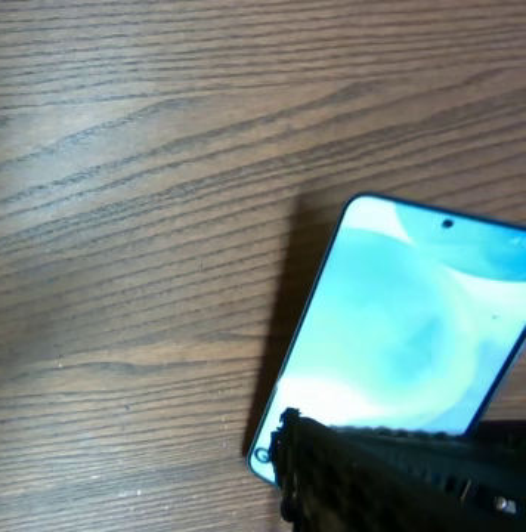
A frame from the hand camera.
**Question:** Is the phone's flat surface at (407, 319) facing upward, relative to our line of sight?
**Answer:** No.

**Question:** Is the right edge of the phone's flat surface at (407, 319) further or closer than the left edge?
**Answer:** Further.

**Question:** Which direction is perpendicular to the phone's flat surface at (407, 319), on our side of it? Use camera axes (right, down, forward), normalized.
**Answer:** [0.20, 0.32, -0.92]

